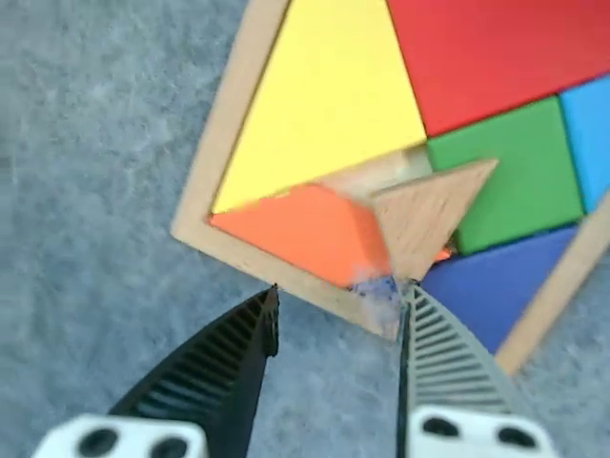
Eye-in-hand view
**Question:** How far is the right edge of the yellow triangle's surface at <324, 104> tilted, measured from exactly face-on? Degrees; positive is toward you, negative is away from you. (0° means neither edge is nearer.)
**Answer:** 7

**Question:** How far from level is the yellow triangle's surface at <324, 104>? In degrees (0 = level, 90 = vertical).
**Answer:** 3°

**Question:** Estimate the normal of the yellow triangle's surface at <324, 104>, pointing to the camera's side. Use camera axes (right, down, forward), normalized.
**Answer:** x=-0.17, y=0.30, z=-0.94

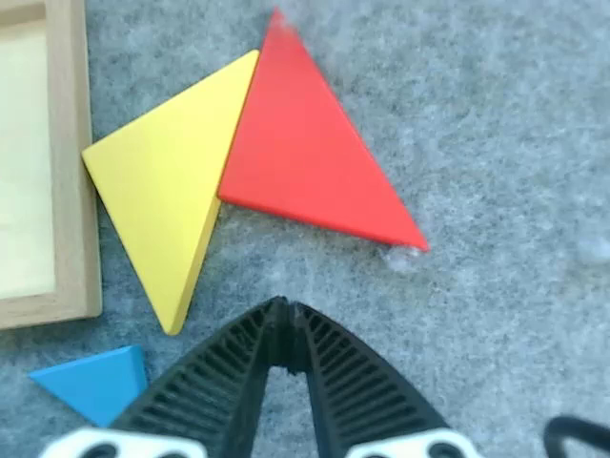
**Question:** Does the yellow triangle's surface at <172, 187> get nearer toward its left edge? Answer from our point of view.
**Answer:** No

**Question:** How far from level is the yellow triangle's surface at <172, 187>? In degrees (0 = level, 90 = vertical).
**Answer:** 0°

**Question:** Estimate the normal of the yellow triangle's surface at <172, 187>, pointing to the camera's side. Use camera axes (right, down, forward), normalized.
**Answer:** x=-0.11, y=-0.15, z=-0.98

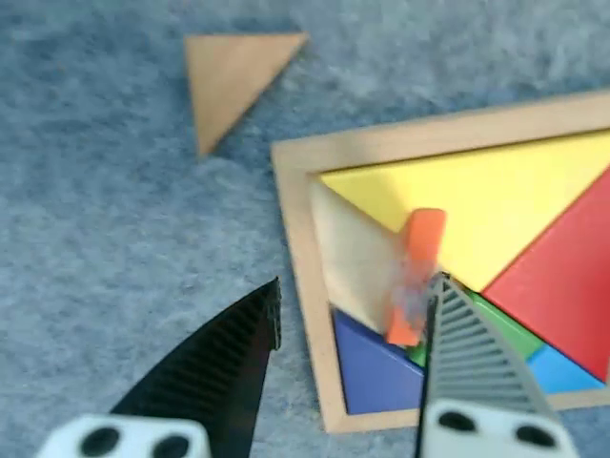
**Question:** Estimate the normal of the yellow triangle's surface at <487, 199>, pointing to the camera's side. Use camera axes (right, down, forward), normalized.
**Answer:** x=-0.04, y=0.37, z=-0.93

